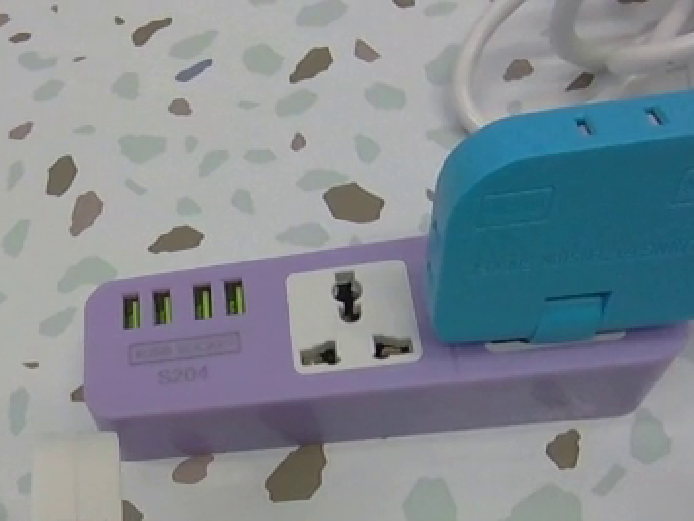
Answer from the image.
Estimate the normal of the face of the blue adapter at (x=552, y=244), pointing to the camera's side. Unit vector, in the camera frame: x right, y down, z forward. (0.11, 0.64, -0.76)
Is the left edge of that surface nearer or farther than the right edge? Nearer.
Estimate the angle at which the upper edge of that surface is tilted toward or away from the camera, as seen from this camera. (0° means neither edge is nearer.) Toward the camera by 42°.
